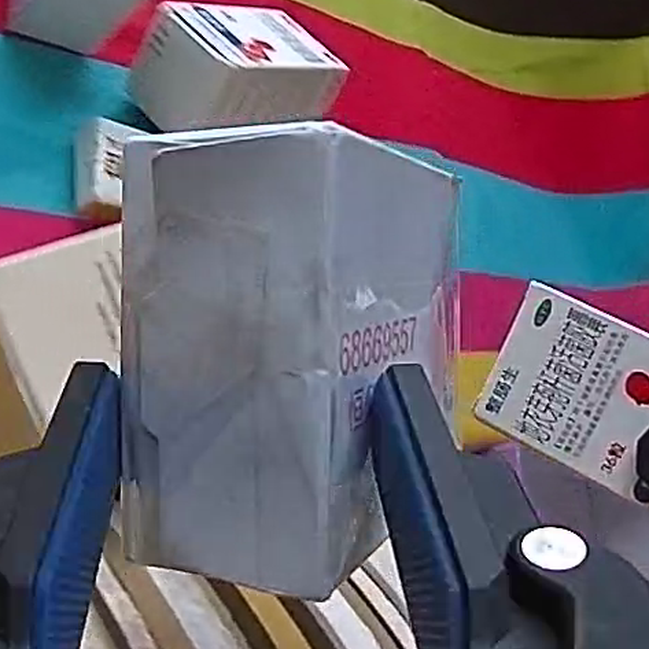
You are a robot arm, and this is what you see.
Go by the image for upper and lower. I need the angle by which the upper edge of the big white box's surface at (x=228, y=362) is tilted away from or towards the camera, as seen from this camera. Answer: 8 deg towards.
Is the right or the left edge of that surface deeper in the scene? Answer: Left.
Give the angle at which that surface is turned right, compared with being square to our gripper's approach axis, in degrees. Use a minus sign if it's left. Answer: -25
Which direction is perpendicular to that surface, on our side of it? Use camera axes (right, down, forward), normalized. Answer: x=-0.30, y=0.08, z=-0.95
